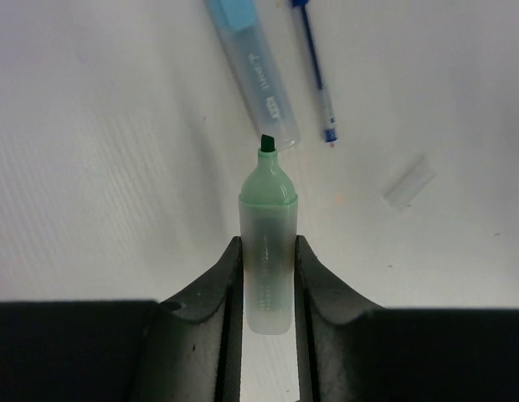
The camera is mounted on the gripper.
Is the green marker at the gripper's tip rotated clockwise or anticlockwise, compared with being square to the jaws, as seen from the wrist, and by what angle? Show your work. Ends: upper (268, 135); lower (268, 334)
Axis, lower to upper (right, down, forward): x=-0.01, y=-0.87, z=-0.50
Fingers: x=0.02, y=-0.77, z=0.64
Result: 1 degree clockwise.
